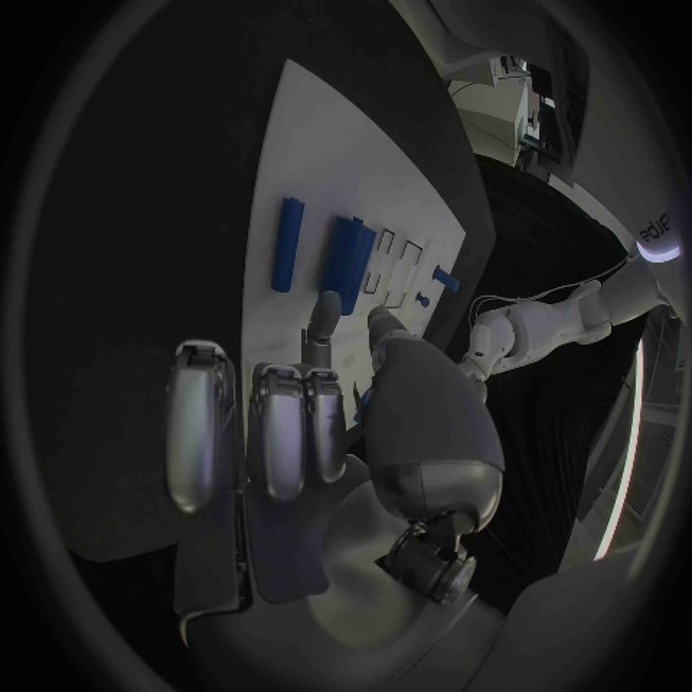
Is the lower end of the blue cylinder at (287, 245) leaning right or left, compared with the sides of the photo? Left
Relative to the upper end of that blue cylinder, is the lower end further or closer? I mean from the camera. Further
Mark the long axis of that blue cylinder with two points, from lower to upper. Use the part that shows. (279, 292) and (295, 198)
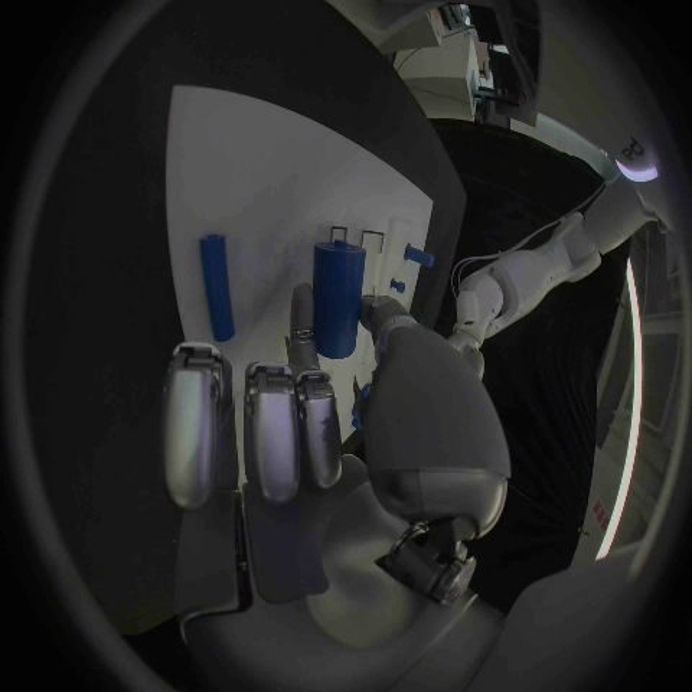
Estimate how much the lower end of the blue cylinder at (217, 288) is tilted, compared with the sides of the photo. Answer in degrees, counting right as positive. 7
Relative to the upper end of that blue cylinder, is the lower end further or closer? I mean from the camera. Further
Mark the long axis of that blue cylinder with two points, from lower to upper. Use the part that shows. (225, 340) and (212, 235)
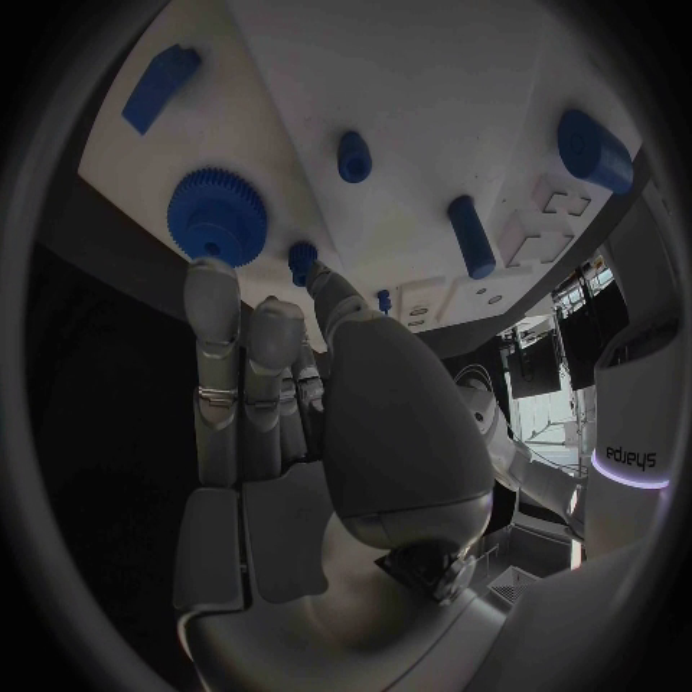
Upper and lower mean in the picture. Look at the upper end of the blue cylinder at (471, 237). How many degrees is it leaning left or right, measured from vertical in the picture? 22° left
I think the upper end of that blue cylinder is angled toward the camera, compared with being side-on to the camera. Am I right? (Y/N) N
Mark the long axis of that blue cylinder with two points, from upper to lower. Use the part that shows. (455, 200) and (486, 276)
